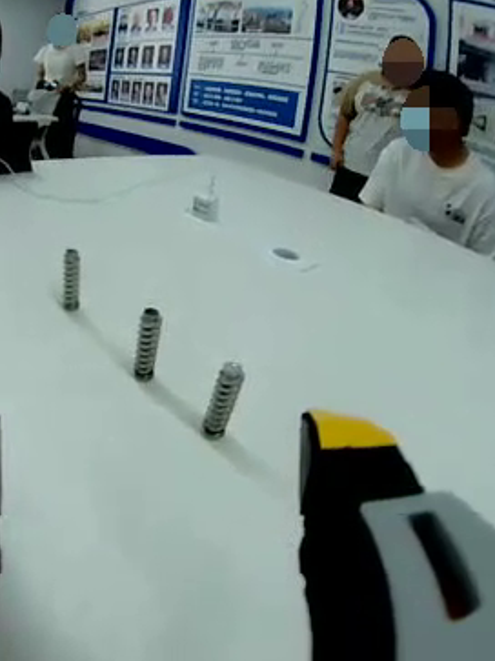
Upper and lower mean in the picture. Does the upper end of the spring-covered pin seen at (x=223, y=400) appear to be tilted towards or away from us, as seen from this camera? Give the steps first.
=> Ends: upper (x=236, y=362); lower (x=209, y=437)
Axis, lower to upper (right, down, forward): (0.25, -0.82, -0.52)
Result: Towards.
